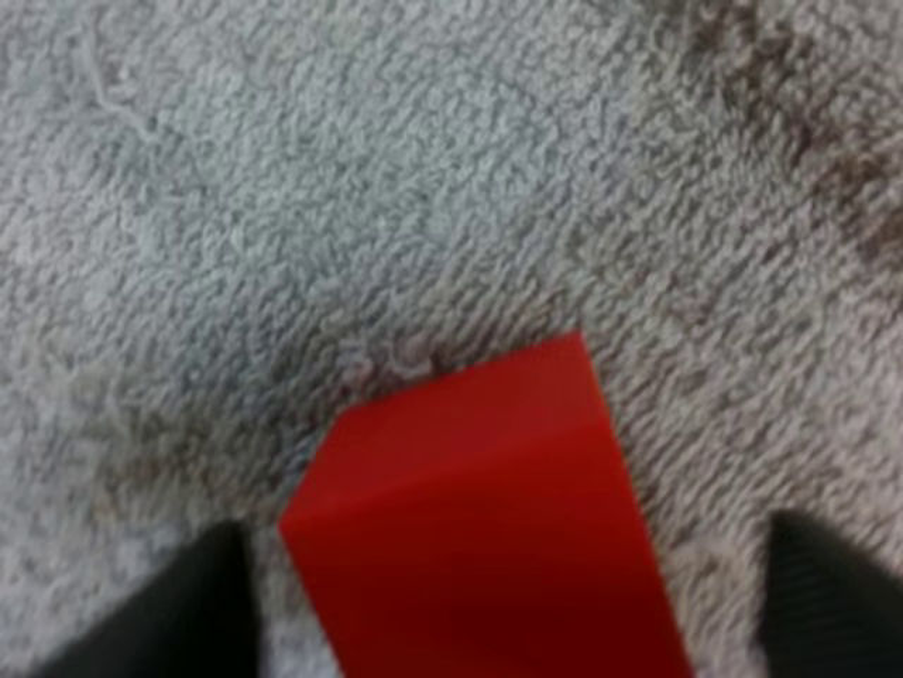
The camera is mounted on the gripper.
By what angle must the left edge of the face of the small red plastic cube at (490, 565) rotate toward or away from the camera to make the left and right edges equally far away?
turn it 1 degree toward the camera
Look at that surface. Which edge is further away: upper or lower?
lower
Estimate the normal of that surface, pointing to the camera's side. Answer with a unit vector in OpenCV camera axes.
x=-0.06, y=0.26, z=-0.96
